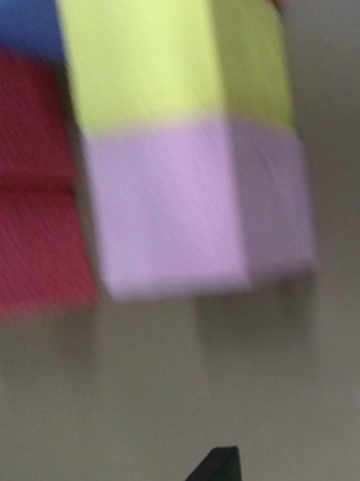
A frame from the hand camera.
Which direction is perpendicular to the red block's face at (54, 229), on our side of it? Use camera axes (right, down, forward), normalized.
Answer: x=0.73, y=-0.20, z=-0.65
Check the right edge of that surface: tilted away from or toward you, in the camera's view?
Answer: Away
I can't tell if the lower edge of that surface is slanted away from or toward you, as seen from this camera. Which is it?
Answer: Toward
